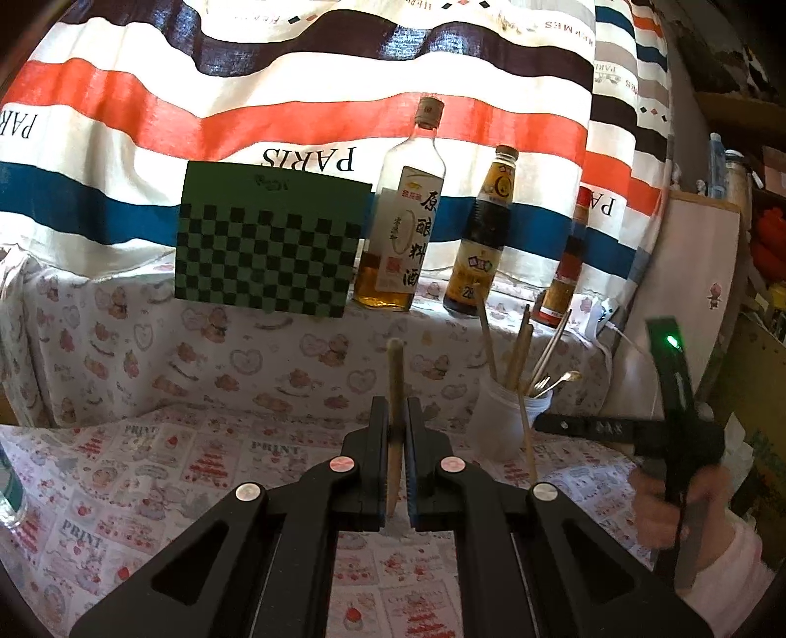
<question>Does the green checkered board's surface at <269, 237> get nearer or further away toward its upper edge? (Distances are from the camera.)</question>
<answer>Nearer.</answer>
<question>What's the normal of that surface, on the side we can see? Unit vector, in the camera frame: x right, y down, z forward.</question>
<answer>x=0.27, y=0.40, z=-0.88</answer>
